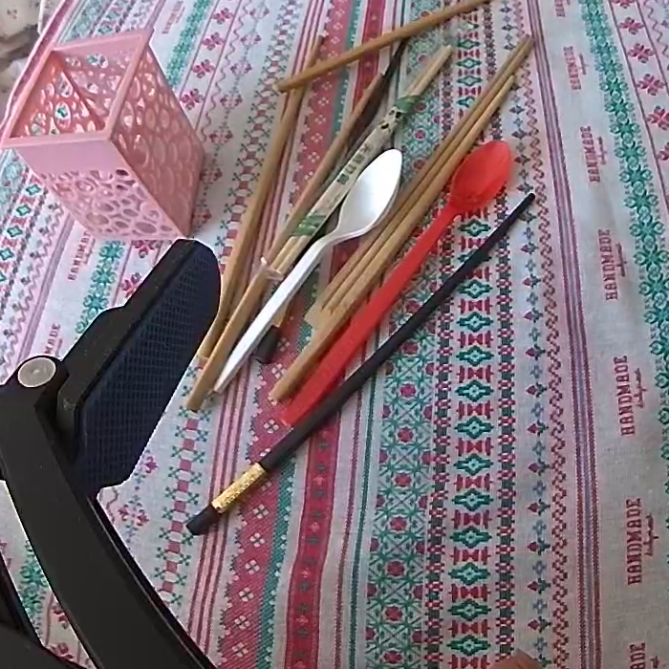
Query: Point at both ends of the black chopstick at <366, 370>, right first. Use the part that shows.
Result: <534, 194> and <189, 531>
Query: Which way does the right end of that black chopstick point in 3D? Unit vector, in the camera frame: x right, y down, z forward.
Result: (0.71, -0.70, 0.09)
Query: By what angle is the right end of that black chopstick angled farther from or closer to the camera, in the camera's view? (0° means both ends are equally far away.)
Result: Farther by 5 deg.
